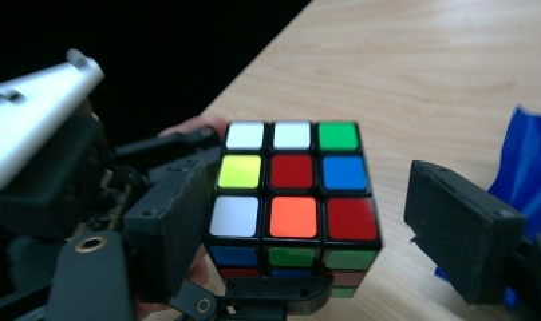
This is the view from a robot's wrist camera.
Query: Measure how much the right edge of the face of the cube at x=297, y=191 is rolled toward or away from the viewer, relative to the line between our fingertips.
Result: 2 degrees toward
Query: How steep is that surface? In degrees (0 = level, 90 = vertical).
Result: 27 degrees
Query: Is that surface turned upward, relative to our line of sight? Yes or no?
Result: Yes
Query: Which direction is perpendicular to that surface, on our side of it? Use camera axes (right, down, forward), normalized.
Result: x=-0.06, y=-0.61, z=-0.79
